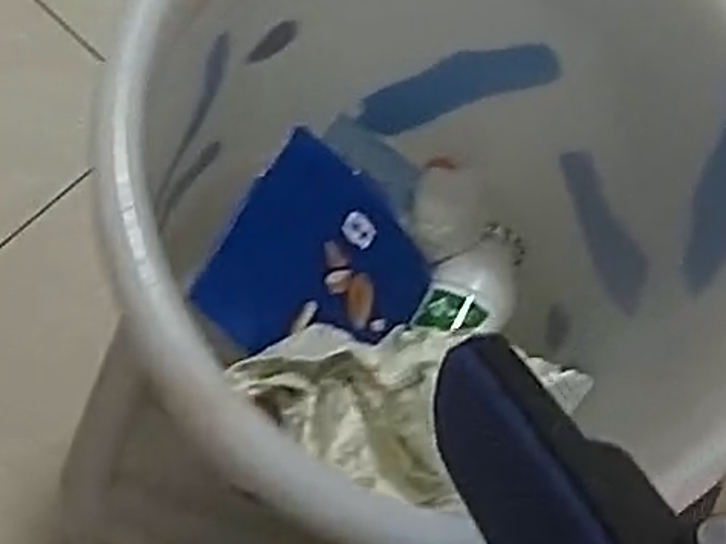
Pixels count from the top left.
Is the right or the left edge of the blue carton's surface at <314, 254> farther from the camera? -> right
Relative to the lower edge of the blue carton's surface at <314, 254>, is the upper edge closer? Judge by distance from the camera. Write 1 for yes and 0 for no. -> 1
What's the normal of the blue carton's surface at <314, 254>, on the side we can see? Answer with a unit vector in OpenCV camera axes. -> (0.70, 0.14, -0.70)
